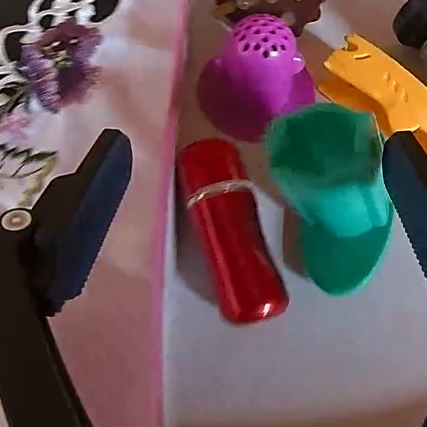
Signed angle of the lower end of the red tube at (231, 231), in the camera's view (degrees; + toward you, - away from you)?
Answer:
12
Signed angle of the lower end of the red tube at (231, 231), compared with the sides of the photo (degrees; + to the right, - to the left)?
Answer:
19
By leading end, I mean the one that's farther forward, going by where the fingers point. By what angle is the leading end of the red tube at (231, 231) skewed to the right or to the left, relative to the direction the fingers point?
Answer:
Left by 22°
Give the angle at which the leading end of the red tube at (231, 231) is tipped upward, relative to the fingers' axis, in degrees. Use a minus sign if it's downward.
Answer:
34
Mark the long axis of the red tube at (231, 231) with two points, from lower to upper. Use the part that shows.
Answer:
(263, 320) and (202, 141)
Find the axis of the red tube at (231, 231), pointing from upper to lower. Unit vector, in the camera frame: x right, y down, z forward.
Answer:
(0.28, 0.93, -0.25)
